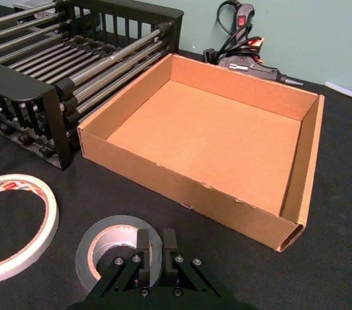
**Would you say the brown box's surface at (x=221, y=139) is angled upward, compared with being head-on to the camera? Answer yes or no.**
Yes

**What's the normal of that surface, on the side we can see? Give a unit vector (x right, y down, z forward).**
(0.11, -0.71, -0.70)

